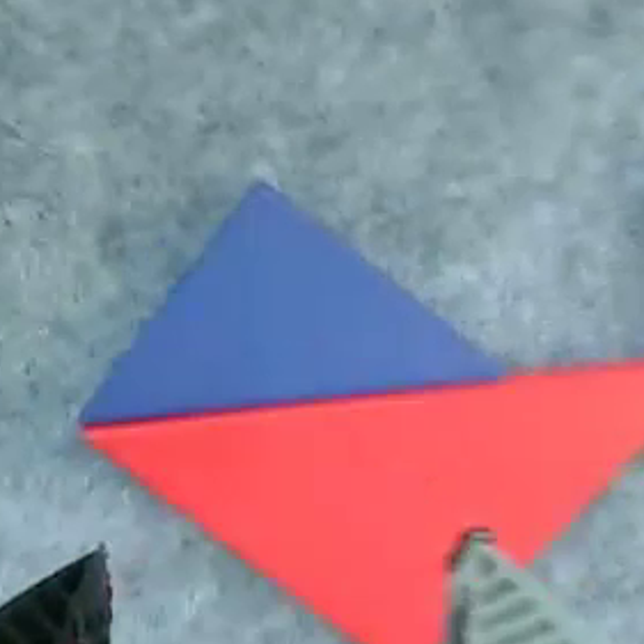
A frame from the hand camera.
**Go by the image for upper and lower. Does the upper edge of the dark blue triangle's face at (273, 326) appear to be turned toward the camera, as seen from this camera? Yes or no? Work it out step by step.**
Normal (right, down, forward): [0.01, 0.15, -0.99]
Result: Yes.

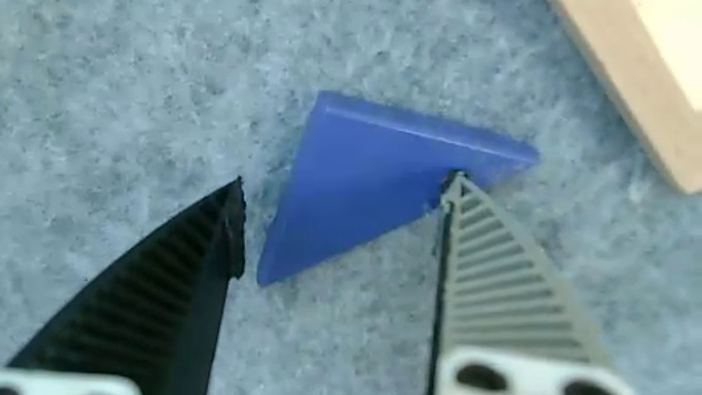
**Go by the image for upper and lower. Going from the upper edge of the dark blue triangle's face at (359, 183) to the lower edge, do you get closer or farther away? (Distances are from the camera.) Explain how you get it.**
Normal (right, down, forward): [0.10, 0.52, -0.85]
Result: Farther away.

